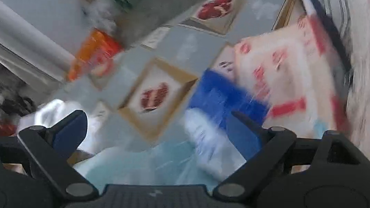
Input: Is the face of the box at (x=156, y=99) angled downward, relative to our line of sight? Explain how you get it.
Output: Normal (right, down, forward): (-0.55, -0.42, -0.73)
Result: No.
